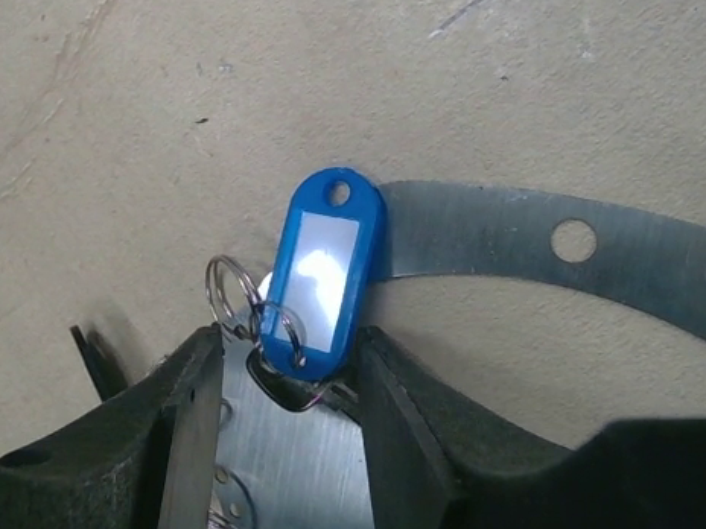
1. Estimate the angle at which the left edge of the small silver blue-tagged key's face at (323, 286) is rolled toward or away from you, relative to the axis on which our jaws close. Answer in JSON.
{"direction": "away", "degrees": 21}
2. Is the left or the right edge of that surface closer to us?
Right.
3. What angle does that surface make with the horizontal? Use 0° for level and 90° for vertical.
12°.
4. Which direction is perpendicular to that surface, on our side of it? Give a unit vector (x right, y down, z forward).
[-0.27, -0.01, -0.96]
